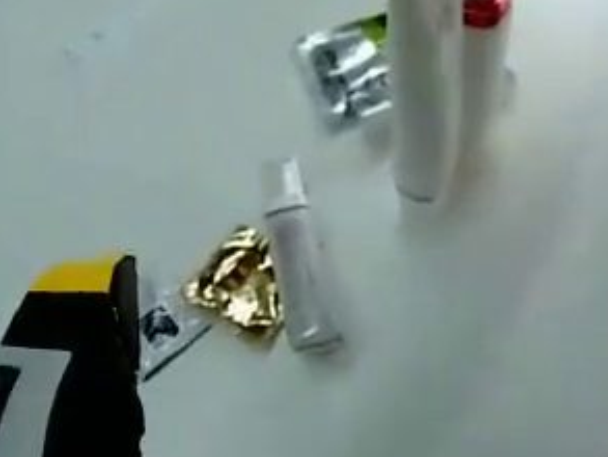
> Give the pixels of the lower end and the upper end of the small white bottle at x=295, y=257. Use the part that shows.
x=316, y=352 and x=278, y=161
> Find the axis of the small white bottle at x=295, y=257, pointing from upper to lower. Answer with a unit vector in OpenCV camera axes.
[0.16, 0.84, -0.52]
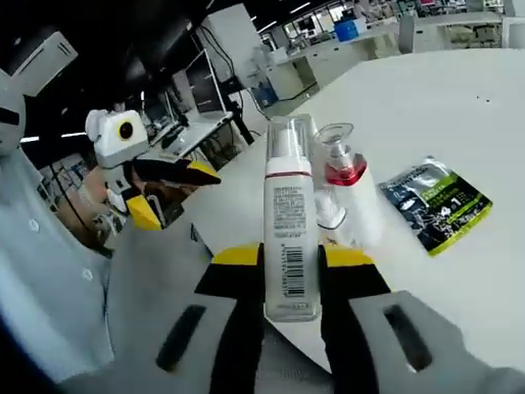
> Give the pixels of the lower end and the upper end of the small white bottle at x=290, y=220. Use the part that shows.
x=293, y=320 and x=287, y=117
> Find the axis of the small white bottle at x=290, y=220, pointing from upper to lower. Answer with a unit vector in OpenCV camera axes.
[-0.02, 0.95, -0.31]
